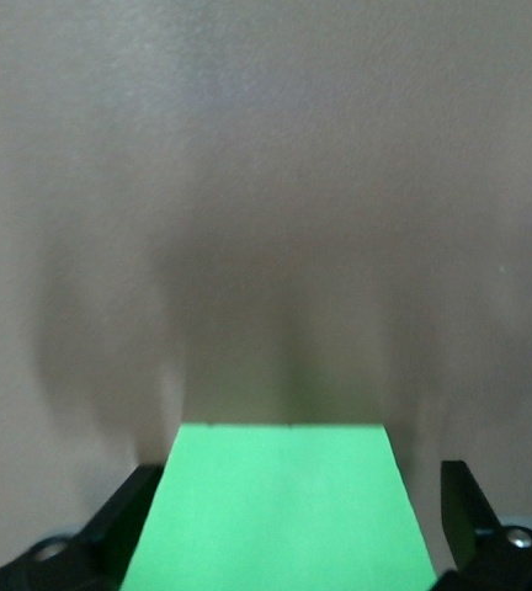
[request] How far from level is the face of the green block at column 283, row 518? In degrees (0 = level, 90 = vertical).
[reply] 87°
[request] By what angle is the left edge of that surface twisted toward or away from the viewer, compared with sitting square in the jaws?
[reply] toward the viewer by 5°
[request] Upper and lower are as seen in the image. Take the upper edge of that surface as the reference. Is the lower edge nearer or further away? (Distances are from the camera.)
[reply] nearer
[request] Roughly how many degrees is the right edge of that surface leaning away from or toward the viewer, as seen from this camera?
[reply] away from the viewer by 1°
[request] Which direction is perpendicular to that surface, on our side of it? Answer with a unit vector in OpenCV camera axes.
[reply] (0.02, -0.94, -0.35)
